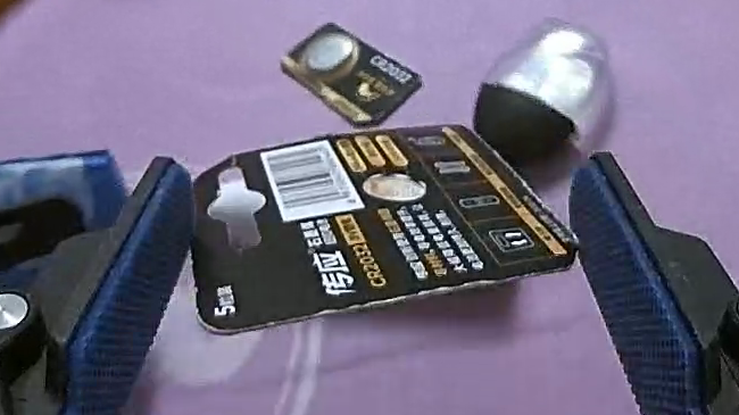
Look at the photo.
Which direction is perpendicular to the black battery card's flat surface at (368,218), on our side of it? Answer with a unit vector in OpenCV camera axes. [-0.01, -0.75, -0.66]
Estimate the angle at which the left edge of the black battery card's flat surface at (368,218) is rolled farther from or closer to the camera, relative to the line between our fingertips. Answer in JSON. {"direction": "farther", "degrees": 1}
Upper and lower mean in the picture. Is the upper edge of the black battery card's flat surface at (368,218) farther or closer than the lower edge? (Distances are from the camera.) farther
